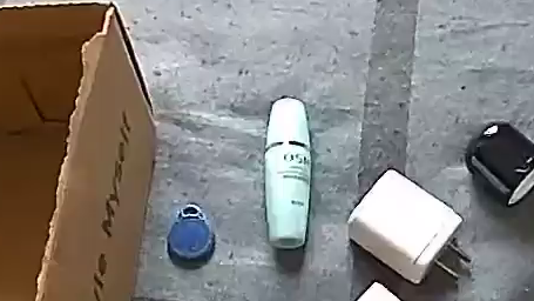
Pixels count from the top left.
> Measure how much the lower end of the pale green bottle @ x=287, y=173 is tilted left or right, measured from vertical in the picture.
1° left.
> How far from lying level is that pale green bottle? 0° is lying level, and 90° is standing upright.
2°.
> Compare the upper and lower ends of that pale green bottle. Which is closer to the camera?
Lower.
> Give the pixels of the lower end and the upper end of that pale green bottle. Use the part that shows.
x=286, y=251 and x=288, y=96
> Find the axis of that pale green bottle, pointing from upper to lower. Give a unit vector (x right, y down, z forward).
x=-0.02, y=0.89, z=-0.45
